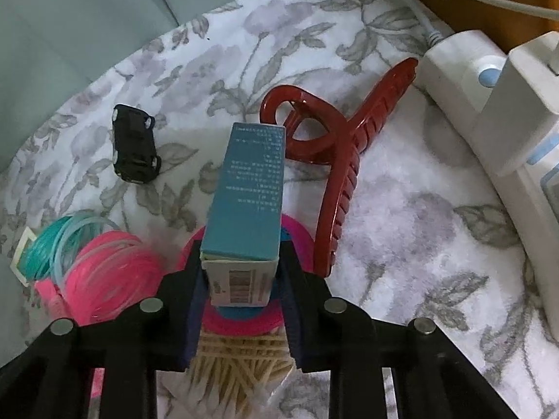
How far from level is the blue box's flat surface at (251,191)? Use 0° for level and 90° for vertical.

30 deg

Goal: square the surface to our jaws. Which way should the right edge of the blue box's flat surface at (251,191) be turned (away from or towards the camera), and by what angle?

turn it 2 deg away from the camera

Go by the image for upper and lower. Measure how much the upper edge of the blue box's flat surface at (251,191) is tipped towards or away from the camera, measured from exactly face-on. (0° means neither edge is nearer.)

41 deg away from the camera

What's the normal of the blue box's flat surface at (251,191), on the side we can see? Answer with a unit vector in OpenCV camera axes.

[0.07, -0.61, -0.79]

